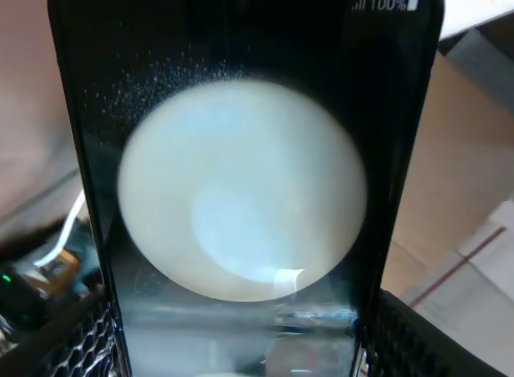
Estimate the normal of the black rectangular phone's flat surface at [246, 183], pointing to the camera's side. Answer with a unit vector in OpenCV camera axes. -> (0.00, 0.40, -0.92)
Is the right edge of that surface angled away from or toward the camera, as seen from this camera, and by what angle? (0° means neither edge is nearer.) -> 2° toward the camera
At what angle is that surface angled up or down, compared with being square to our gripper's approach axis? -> 3° up
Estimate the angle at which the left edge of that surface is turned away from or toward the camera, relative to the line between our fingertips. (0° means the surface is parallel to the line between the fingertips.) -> 2° away from the camera
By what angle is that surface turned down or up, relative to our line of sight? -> 23° down
